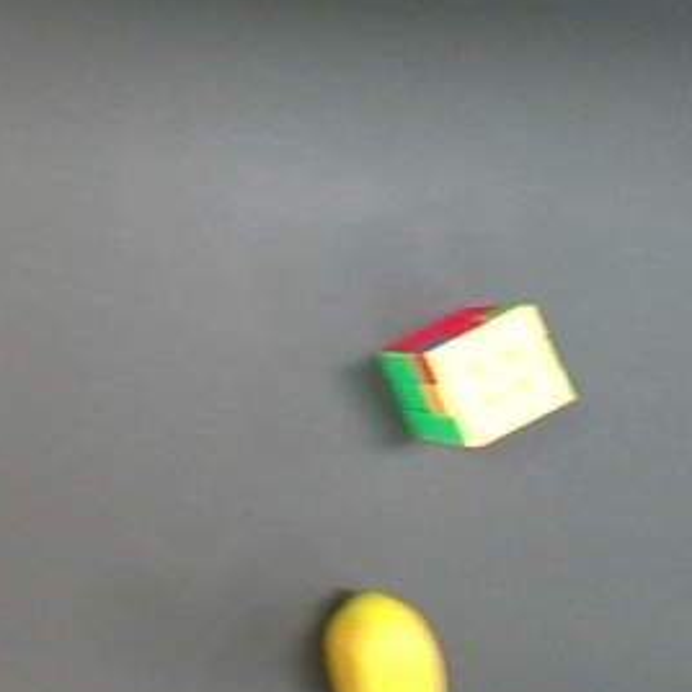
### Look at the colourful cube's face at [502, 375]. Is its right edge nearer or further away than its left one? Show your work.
Normal (right, down, forward): [0.38, 0.02, -0.93]
Result: Further away

